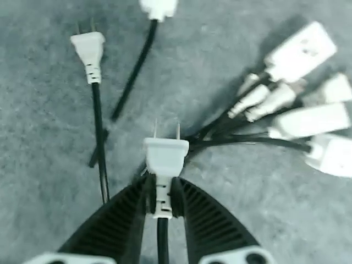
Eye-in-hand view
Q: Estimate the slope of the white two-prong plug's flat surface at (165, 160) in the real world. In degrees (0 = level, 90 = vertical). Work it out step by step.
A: Normal (right, down, forward): x=-0.01, y=-0.23, z=-0.97
Up: x=0.03, y=0.03, z=-1.00
Result: 15 degrees
